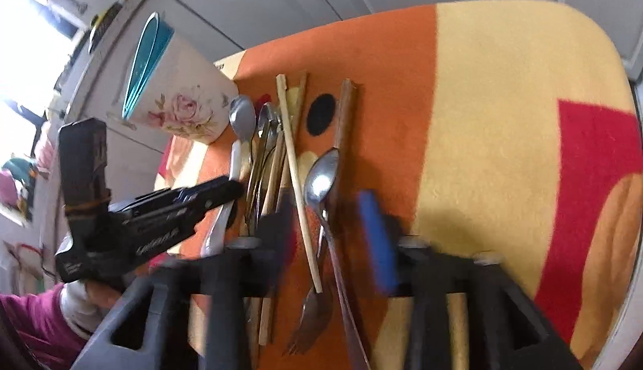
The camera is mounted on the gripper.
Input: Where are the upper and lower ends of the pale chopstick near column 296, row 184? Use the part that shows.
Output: column 279, row 74 and column 318, row 293
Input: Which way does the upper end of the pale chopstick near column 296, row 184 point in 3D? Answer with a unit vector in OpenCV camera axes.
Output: [-0.20, -0.91, 0.35]
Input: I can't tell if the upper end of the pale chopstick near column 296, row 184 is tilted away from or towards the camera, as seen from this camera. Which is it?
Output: away from the camera
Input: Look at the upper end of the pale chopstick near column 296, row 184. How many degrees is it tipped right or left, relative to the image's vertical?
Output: 10 degrees left
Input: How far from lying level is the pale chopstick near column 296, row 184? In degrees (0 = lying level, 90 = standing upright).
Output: 2 degrees
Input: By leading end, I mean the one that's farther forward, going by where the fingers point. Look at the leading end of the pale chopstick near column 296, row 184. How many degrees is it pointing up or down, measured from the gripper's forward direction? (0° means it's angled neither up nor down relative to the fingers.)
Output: 42 degrees up
